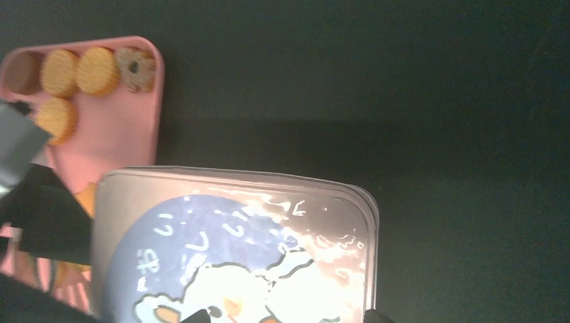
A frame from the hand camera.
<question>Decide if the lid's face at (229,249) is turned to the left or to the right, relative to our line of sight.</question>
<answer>left</answer>
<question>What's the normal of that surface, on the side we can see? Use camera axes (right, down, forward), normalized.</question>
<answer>(-0.24, 0.00, -0.97)</answer>
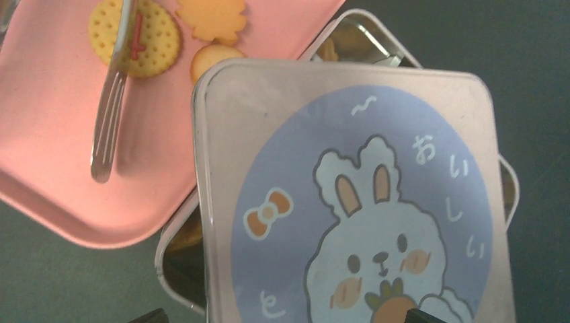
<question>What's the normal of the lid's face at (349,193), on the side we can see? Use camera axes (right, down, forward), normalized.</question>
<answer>(0.37, -0.04, -0.93)</answer>
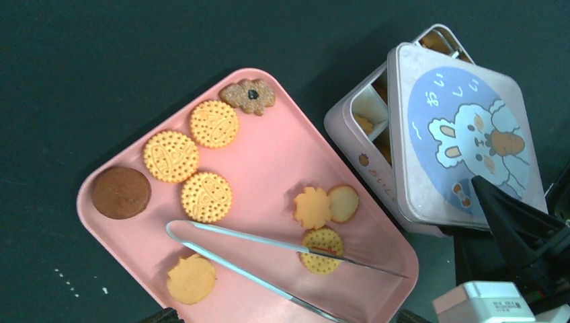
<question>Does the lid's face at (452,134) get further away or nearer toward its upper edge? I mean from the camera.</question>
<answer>further away</answer>
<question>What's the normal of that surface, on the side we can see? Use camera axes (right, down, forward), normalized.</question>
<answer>(0.33, -0.24, -0.91)</answer>
